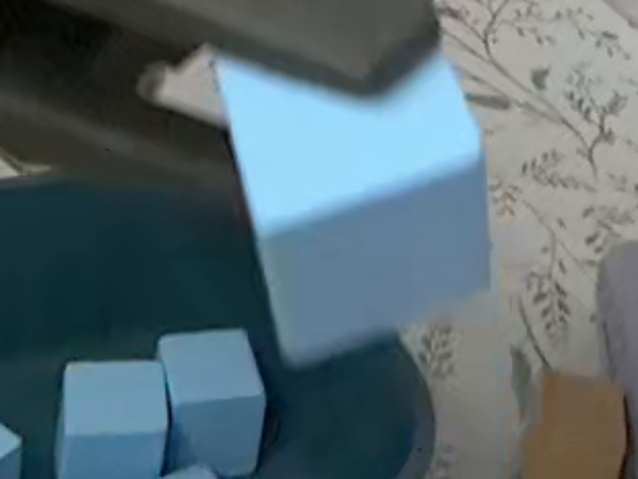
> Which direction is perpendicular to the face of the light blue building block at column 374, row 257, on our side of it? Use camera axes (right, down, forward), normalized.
[0.30, 0.72, -0.63]
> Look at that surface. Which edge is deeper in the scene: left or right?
right
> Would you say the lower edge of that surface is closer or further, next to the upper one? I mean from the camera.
further
